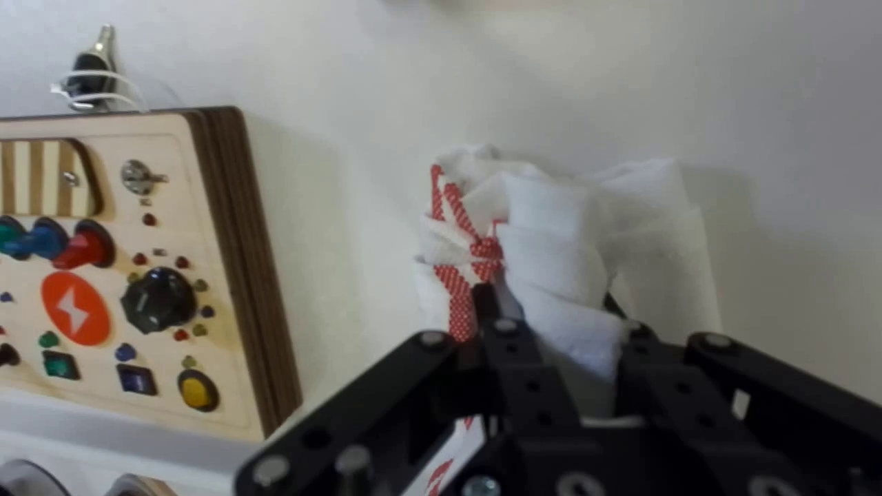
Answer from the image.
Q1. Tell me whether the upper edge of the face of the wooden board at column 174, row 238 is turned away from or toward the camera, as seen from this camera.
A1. Toward

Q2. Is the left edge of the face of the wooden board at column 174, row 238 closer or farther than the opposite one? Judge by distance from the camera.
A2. Farther

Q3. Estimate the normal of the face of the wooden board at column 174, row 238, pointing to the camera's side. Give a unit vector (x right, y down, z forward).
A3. [-0.32, 0.33, -0.89]

